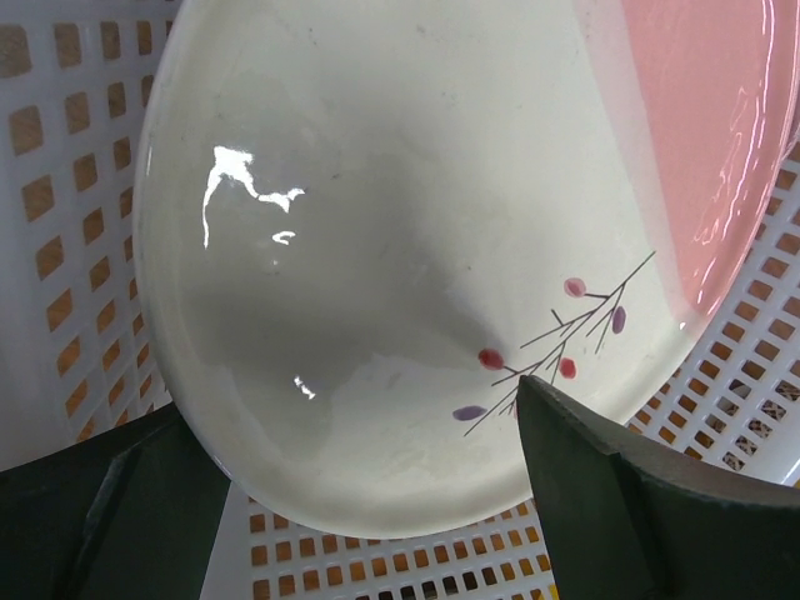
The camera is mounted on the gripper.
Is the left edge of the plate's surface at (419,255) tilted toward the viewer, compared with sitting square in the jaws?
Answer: Yes
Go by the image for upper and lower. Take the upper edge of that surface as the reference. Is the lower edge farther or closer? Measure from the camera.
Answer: Farther
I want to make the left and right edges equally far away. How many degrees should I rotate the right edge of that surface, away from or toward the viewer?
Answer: Turn it 30° toward the viewer
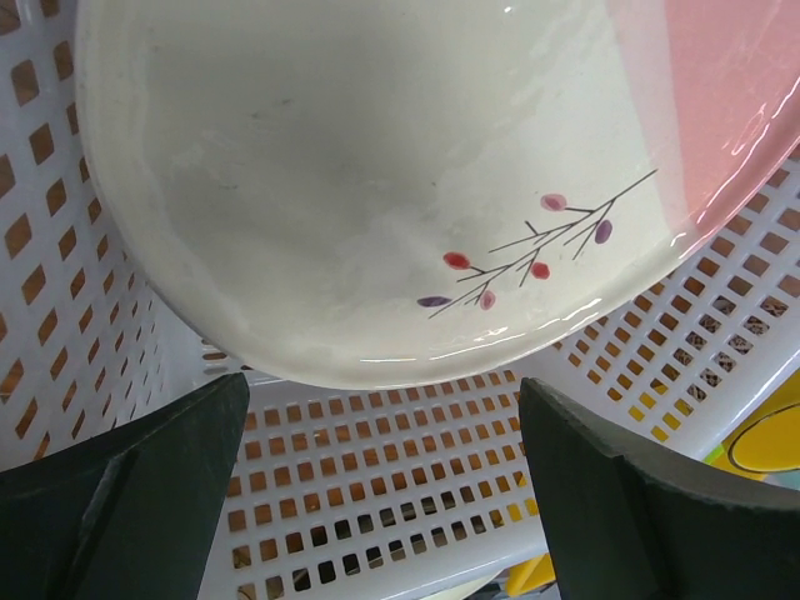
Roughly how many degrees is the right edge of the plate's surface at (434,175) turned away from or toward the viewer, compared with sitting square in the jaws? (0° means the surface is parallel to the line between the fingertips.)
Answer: 20° away
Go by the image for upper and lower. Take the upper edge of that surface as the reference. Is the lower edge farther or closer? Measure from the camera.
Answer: Farther
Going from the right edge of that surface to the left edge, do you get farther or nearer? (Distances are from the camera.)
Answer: Nearer
